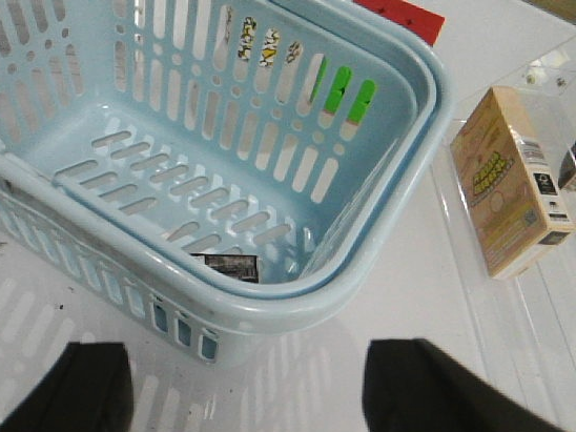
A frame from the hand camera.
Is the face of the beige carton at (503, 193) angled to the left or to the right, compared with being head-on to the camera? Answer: Left
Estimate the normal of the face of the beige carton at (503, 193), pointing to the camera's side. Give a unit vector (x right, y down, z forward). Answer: (-0.97, -0.06, -0.22)
